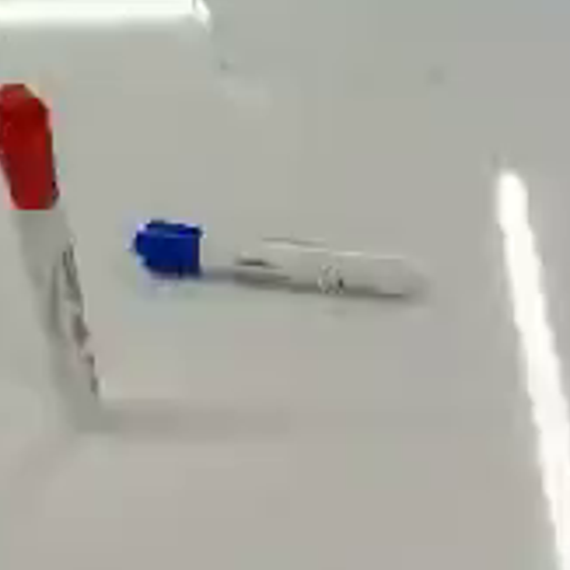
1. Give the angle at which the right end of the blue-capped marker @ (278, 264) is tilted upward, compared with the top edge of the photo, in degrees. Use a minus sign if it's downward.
-7
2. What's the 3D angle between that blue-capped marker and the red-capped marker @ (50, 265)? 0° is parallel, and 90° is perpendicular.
88°
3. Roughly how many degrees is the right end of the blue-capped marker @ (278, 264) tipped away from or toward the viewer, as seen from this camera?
toward by 2°
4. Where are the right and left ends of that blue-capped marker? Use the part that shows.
(422, 282) and (134, 247)
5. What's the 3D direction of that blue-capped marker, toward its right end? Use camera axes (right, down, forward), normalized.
x=0.99, y=0.12, z=-0.03
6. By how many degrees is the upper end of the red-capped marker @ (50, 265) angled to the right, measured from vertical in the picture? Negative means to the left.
-13
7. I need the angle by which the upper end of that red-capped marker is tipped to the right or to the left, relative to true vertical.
left by 1°
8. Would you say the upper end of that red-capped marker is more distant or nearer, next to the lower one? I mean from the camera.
nearer
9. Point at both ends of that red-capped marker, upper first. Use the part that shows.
(9, 84) and (85, 418)
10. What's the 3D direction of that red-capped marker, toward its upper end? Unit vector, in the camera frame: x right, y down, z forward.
x=0.04, y=-0.76, z=-0.65
